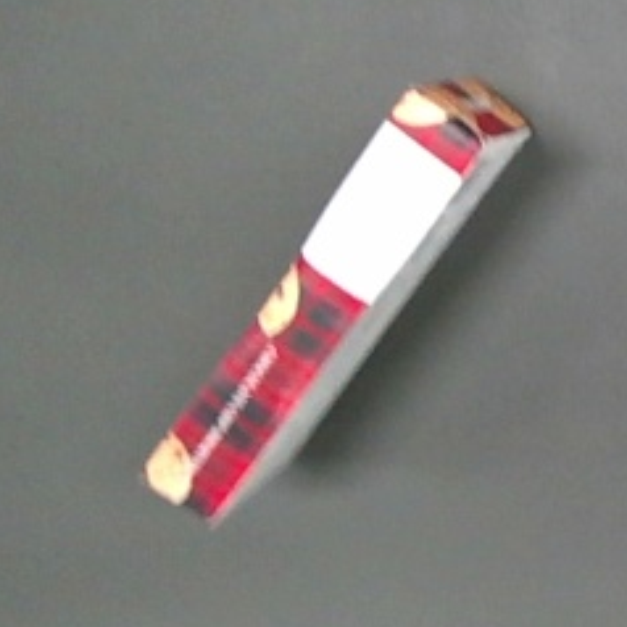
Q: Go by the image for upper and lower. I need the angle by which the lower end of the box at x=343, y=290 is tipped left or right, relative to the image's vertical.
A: 35° left
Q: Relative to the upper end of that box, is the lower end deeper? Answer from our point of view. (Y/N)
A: Y
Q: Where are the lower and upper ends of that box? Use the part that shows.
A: x=189, y=511 and x=485, y=87
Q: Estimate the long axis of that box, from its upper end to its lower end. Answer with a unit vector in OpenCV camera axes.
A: [-0.48, 0.77, 0.43]
